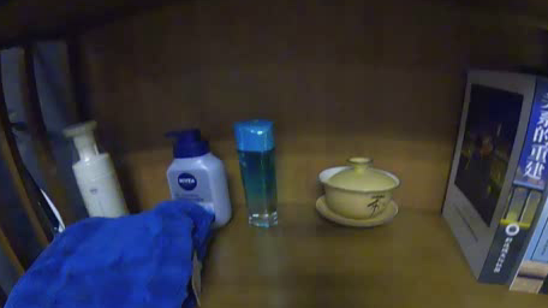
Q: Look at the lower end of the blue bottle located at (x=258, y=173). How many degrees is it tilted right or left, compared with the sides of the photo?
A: right by 7°
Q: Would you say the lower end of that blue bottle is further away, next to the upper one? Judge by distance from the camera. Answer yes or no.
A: yes
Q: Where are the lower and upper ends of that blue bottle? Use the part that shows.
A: (x=265, y=228) and (x=252, y=120)
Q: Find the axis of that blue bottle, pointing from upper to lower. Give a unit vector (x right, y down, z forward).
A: (0.08, 0.93, 0.37)
